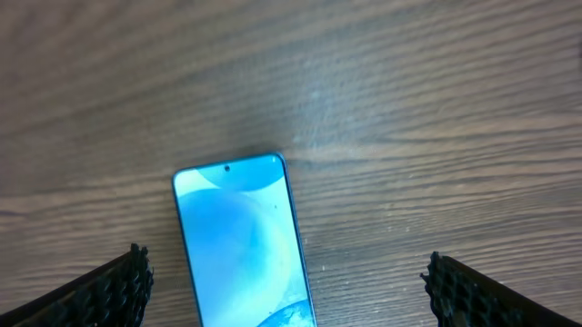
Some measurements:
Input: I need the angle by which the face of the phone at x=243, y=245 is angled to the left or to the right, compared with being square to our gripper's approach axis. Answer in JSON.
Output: {"direction": "right", "degrees": 1}
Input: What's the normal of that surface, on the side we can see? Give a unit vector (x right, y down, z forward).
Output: x=0.02, y=0.00, z=-1.00
